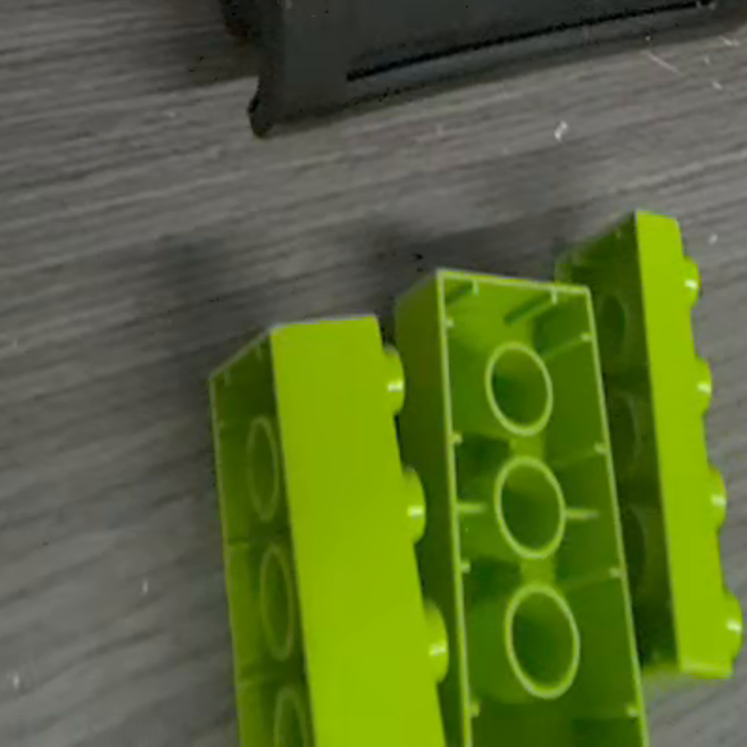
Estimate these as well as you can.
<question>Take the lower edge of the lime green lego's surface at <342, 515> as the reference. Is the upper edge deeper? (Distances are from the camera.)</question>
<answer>Yes.</answer>
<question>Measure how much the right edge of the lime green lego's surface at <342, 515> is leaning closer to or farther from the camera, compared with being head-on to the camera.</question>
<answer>23° farther.</answer>
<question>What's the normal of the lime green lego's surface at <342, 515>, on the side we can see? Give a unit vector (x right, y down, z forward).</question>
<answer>(0.40, -0.22, -0.89)</answer>
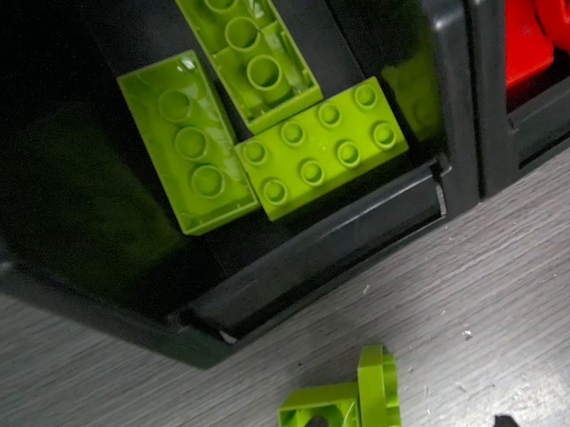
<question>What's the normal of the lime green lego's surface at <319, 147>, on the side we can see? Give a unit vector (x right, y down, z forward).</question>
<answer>(-0.28, -0.13, -0.95)</answer>
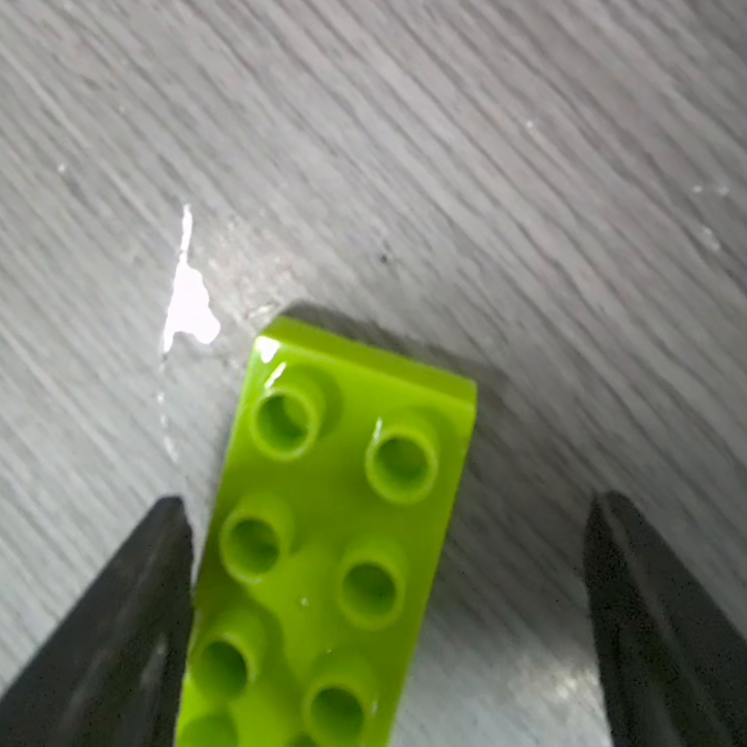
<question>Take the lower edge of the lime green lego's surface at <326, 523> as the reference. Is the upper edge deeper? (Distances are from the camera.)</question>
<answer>No.</answer>
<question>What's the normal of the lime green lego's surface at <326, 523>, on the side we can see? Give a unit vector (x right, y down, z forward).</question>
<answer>(-0.15, 0.30, -0.94)</answer>
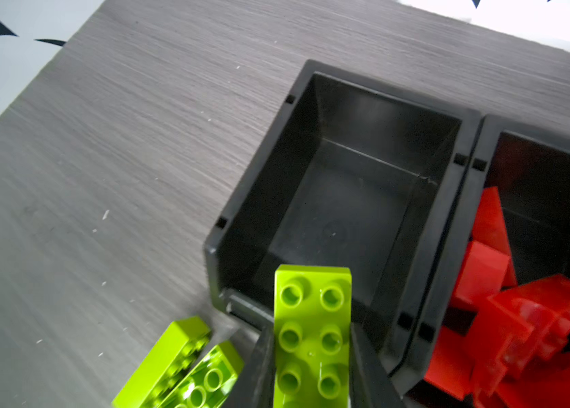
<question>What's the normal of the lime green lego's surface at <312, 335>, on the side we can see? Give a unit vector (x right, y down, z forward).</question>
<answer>(-0.14, -0.11, -0.98)</answer>
